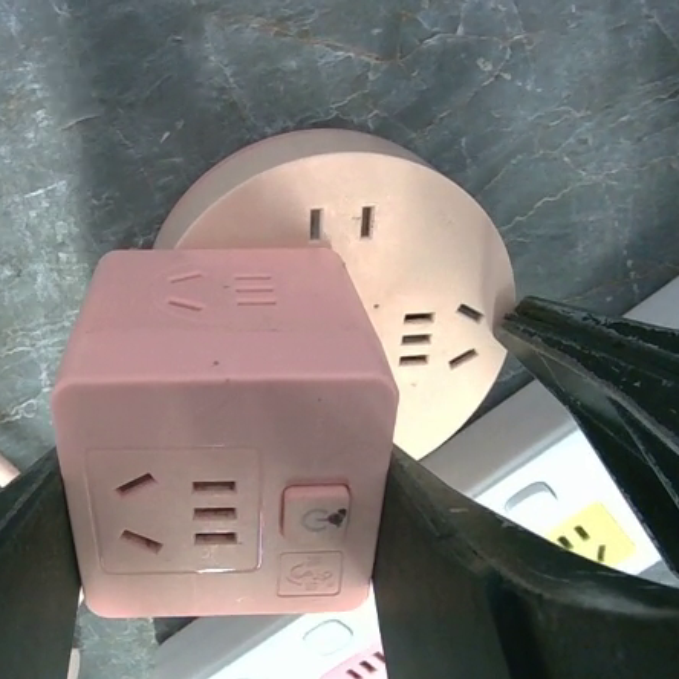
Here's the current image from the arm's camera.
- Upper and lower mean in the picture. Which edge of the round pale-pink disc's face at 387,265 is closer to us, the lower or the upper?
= upper
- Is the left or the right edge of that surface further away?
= right
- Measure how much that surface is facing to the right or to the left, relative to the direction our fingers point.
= 4° right
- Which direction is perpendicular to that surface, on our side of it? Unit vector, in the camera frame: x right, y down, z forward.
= x=0.20, y=0.44, z=-0.87
